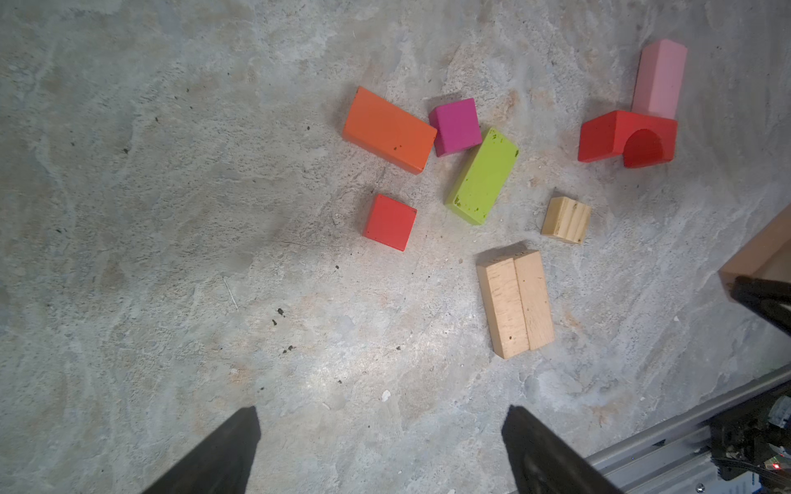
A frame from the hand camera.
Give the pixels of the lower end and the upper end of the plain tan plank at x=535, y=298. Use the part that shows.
x=543, y=349 and x=526, y=251
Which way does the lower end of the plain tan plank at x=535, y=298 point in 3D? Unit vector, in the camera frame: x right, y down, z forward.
(0.26, 0.96, 0.13)
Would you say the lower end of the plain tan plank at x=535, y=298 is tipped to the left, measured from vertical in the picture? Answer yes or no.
no
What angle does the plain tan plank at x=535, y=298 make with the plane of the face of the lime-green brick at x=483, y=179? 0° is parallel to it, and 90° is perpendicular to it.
1 degree
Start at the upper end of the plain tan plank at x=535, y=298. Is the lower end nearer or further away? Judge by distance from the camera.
further away
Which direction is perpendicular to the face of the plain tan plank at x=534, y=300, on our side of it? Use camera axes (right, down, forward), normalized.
(0.26, 0.06, -0.96)
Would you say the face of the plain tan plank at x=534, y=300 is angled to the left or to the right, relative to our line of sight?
right
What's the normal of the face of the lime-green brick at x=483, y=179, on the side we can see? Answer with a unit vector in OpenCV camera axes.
(0.26, 0.07, -0.96)
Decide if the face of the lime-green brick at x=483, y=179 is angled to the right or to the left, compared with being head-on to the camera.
right
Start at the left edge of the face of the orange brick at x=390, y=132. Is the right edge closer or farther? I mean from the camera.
farther
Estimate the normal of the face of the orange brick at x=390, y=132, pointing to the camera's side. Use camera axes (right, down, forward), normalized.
(0.25, 0.07, -0.96)
